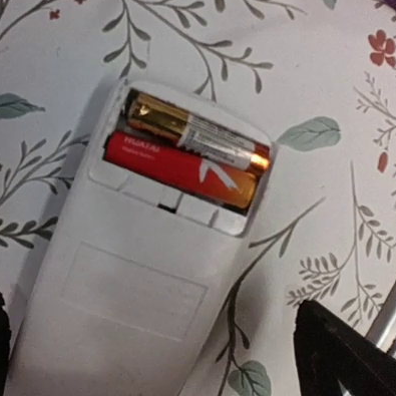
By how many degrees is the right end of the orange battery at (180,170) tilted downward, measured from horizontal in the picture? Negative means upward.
19
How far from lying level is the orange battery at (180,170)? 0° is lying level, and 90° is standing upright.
1°.
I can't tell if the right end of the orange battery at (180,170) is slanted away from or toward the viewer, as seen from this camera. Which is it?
Away from the viewer.
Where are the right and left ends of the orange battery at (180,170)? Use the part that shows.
(253,195) and (107,144)
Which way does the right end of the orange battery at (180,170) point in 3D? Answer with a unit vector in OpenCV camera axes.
[0.92, 0.32, 0.21]
